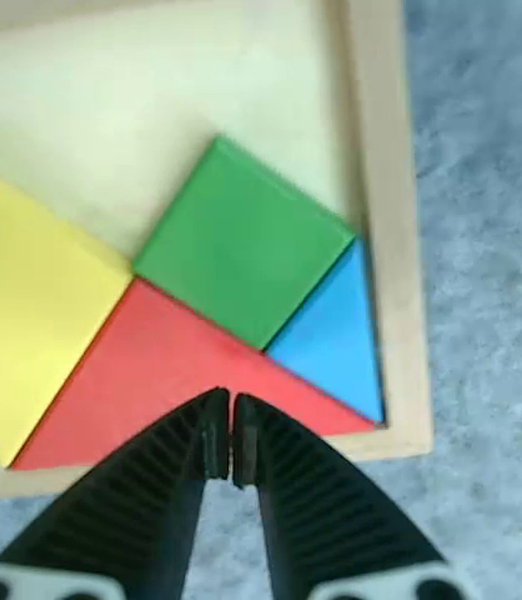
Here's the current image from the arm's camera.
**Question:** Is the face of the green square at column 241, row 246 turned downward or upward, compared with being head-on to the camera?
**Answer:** Down

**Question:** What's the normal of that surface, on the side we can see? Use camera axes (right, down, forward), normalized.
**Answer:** [-0.02, 0.39, -0.92]

